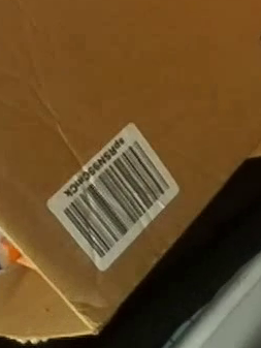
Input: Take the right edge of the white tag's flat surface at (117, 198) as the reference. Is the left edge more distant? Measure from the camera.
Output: no
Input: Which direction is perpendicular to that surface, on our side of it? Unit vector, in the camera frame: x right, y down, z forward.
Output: [0.53, -0.14, -0.83]
